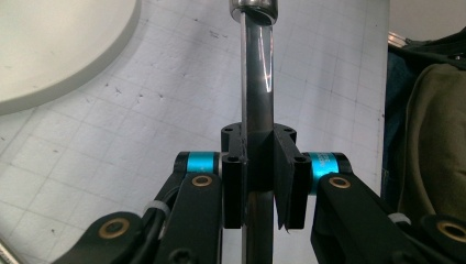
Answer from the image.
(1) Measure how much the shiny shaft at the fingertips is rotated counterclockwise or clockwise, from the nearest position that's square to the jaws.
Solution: CCW by 1°
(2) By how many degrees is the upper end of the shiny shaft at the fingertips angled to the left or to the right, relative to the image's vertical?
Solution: left by 1°
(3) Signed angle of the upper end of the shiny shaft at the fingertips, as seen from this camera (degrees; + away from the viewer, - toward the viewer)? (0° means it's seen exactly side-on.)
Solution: 1
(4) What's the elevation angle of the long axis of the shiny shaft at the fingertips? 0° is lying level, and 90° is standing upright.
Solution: 19°
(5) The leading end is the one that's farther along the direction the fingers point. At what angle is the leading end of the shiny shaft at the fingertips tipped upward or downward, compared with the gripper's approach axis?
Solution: up by 71°
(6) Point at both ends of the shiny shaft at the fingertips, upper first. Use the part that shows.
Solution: x=256, y=11 and x=261, y=263
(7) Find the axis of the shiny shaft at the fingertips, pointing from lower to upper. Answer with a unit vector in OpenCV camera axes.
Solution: (-0.01, -1.00, 0.03)
